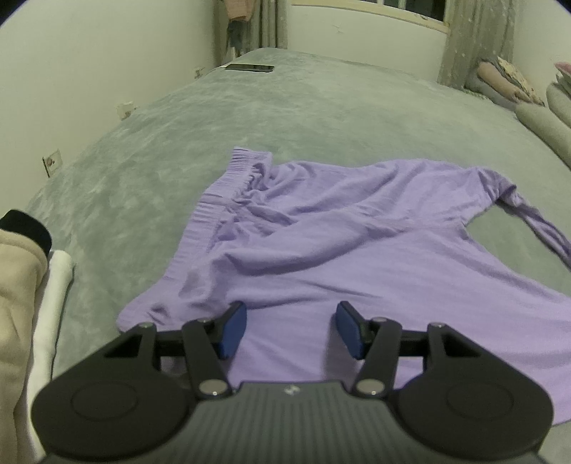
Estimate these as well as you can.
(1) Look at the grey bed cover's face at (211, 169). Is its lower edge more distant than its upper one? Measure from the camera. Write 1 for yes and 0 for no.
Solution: 0
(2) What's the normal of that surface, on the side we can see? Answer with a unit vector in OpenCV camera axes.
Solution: [0.05, -0.72, -0.69]
